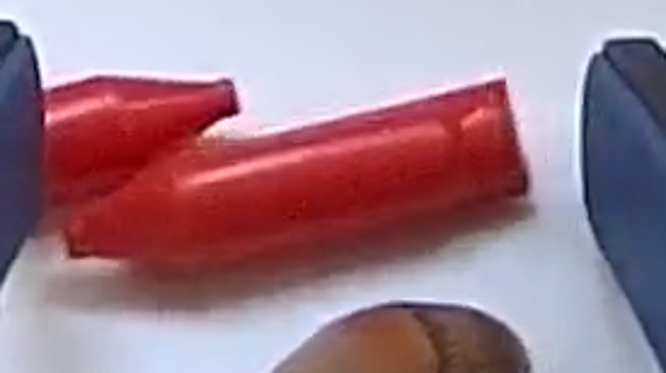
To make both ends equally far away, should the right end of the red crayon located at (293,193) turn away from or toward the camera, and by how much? Turn it 1 degree away from the camera.
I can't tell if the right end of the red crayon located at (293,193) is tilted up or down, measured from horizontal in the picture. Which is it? Up.
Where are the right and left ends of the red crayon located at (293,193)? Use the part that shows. (521,140) and (65,241)
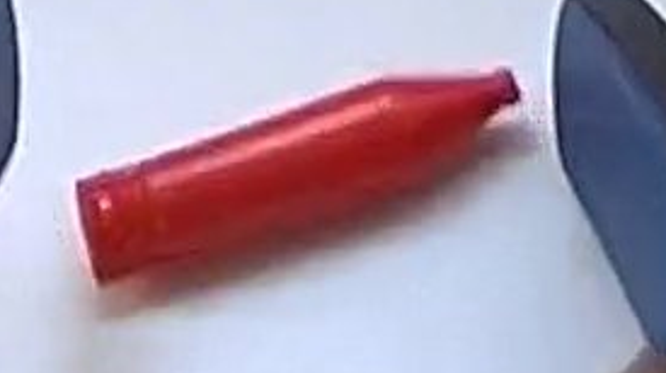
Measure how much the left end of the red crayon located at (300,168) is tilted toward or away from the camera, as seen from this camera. 1 degree away.
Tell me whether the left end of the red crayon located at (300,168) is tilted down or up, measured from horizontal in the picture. Down.
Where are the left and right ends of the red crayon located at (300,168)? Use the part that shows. (80,240) and (519,89)
